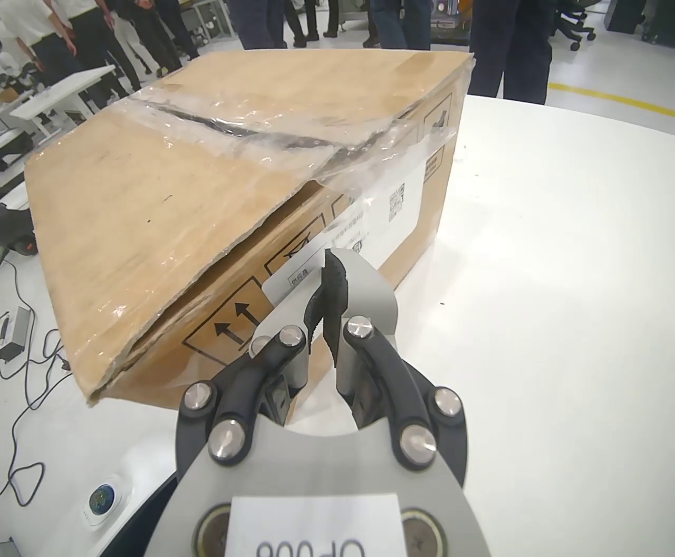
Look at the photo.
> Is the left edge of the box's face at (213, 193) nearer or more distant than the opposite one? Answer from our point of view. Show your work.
Normal (right, down, forward): x=-0.16, y=-0.52, z=-0.84
Result: More distant.
